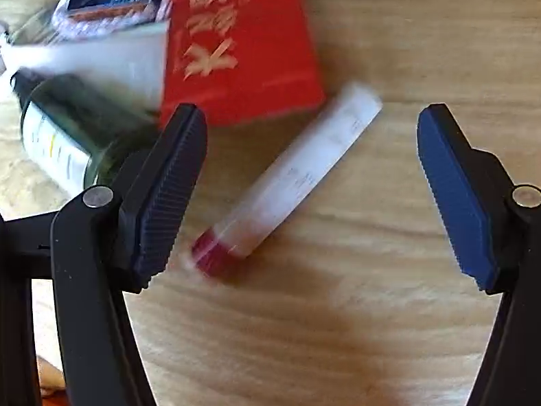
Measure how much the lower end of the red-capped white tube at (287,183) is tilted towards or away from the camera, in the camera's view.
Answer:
4 degrees towards the camera
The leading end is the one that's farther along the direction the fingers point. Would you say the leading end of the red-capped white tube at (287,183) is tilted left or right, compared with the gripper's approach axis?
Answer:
right
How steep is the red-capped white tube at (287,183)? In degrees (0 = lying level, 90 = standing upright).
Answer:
3 degrees
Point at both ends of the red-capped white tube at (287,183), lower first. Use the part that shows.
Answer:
(199,272) and (371,89)
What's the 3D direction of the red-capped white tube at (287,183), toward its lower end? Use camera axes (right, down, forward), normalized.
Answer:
x=-0.68, y=0.74, z=-0.01
